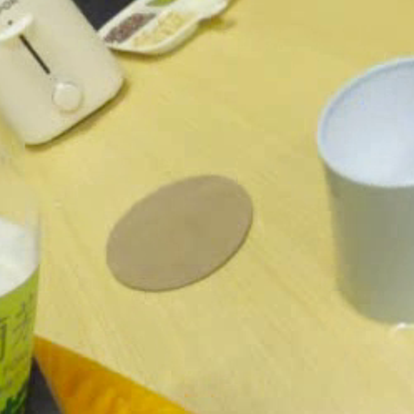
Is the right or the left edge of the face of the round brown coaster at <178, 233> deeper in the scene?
left

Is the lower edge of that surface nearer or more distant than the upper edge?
nearer

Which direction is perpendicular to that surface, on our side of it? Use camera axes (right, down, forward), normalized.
[-0.35, -0.71, -0.62]

